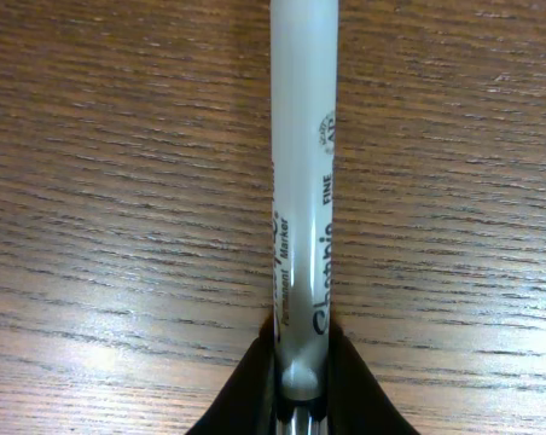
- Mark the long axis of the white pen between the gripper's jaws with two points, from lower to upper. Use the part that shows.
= column 304, row 433 and column 299, row 0
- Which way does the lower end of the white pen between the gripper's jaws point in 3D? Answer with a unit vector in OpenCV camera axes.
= [0.03, 0.95, 0.31]
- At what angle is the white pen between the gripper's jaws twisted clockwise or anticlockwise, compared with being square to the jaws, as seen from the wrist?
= 1° anticlockwise
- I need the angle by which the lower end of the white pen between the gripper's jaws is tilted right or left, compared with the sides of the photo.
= 1° right
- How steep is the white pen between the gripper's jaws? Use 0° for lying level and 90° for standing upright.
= 5°
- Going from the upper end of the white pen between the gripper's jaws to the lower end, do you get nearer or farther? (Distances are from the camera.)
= farther
